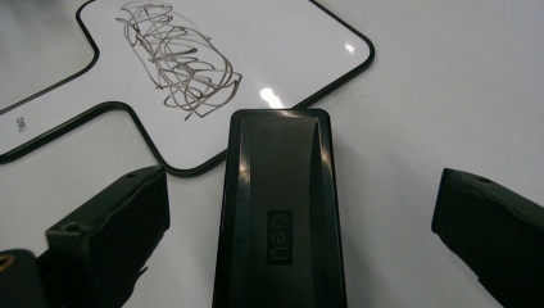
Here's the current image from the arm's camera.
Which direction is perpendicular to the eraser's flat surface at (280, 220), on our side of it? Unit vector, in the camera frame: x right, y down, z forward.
x=-0.04, y=-0.46, z=-0.89
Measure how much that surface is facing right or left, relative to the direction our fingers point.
4° left
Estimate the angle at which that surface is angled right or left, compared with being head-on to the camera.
1° left
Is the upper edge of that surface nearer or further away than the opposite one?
further away
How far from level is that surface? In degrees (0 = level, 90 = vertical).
0°
